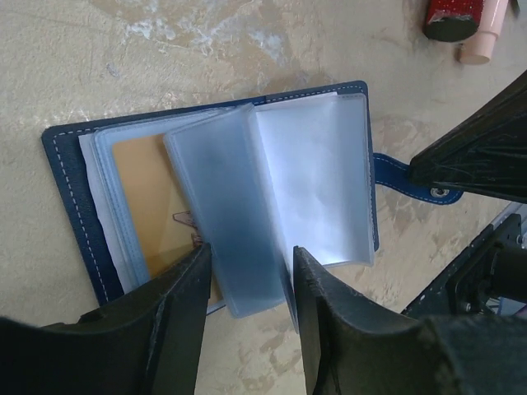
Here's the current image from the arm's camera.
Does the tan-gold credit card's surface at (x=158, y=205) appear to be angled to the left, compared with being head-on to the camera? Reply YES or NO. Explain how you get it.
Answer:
Normal (right, down, forward): (0.51, 0.08, -0.85)
Result: NO
